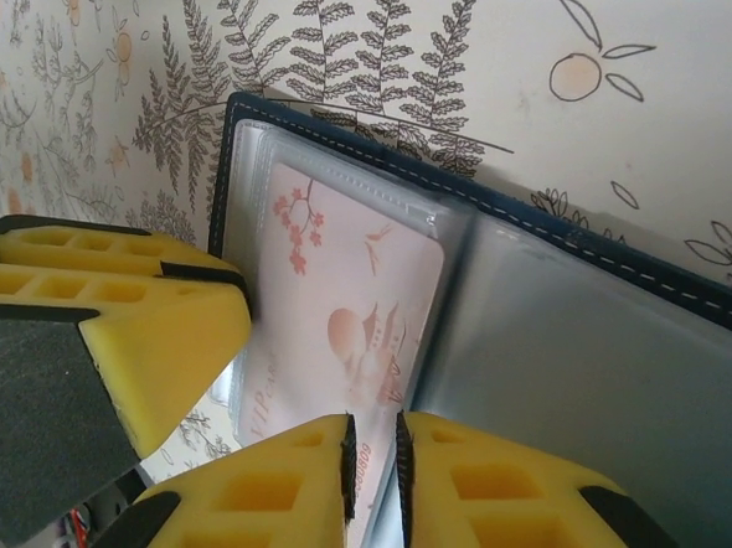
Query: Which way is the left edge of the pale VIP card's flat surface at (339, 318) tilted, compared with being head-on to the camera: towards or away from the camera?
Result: away
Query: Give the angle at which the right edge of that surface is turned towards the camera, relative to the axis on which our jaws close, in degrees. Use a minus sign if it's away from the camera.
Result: 43
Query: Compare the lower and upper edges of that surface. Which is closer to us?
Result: upper
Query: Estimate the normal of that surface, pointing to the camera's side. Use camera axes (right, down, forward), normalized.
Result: (-0.69, 0.16, -0.70)
